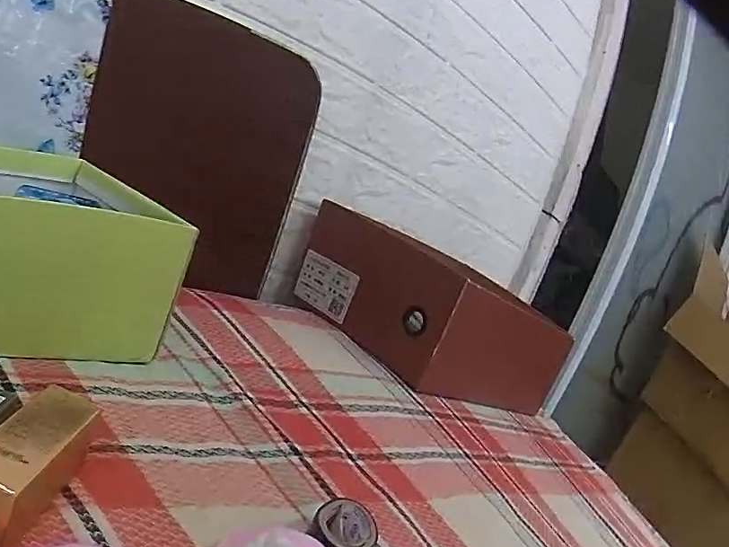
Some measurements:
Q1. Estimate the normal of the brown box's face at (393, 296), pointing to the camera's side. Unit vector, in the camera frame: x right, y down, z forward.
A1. (-0.60, -0.16, -0.79)

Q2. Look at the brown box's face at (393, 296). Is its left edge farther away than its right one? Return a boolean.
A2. true

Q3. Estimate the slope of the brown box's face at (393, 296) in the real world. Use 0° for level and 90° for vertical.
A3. 90 degrees

